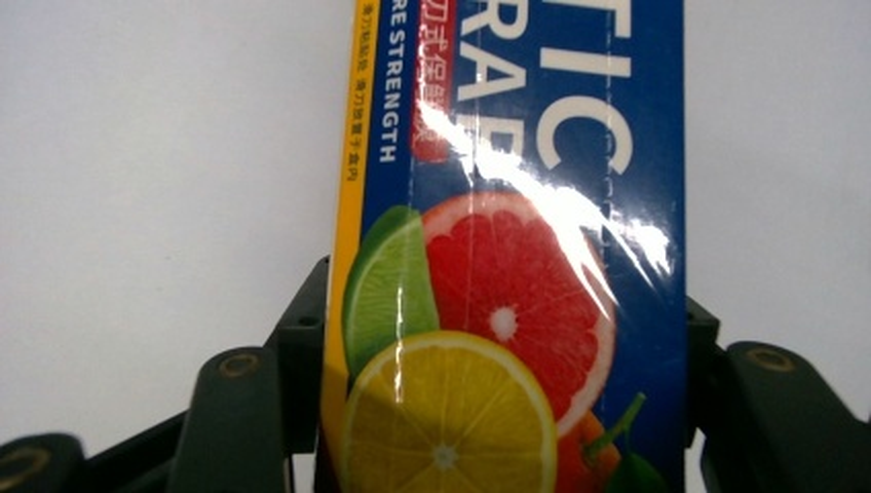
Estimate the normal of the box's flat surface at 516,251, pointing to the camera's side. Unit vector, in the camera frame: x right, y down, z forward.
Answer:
(0.00, -0.13, -0.99)
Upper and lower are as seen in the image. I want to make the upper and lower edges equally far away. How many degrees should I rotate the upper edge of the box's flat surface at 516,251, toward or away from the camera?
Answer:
Turn it toward the camera by 7°.
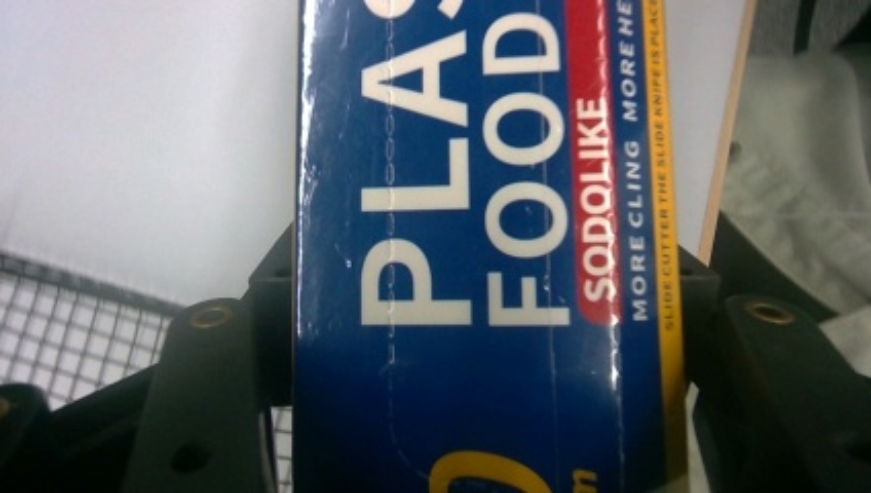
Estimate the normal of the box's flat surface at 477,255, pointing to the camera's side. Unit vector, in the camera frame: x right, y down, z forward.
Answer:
(-0.12, -0.13, -0.98)
